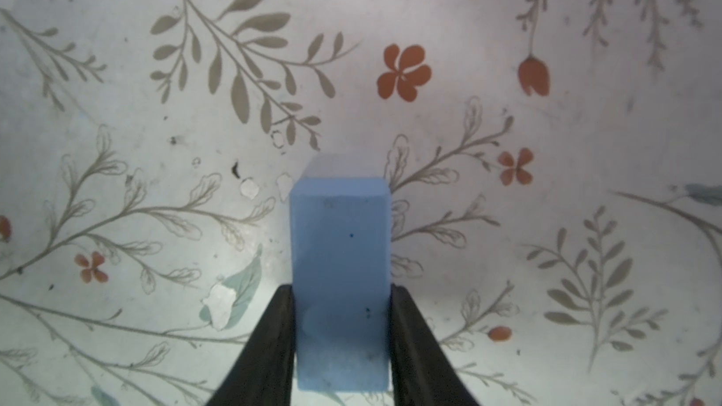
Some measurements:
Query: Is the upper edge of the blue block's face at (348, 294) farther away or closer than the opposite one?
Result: Closer
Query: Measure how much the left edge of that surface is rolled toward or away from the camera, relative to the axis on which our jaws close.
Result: Away by 1 degree
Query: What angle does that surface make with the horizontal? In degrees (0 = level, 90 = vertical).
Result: 4 degrees
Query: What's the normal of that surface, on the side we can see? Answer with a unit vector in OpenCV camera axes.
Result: (0.04, 0.30, -0.95)
